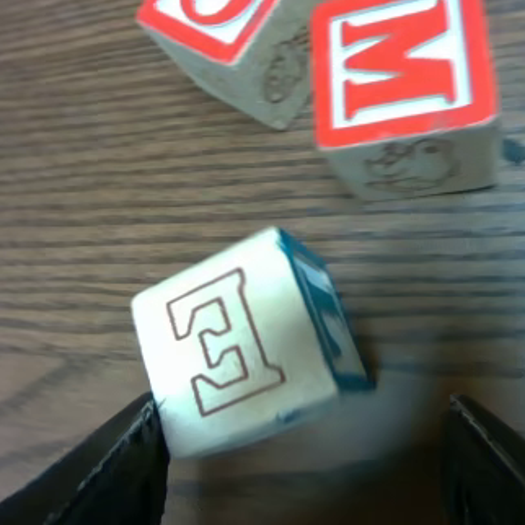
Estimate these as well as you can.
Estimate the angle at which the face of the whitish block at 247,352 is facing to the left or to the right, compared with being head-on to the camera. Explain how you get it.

Normal (right, down, forward): (-0.37, -0.21, -0.91)
Result: 23° to the left

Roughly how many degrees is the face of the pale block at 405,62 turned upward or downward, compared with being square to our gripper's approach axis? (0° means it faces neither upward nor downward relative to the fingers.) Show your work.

Normal (right, down, forward): (-0.40, -0.20, -0.89)
Fingers: (0.07, -0.47, 0.88)
Result: 40° upward

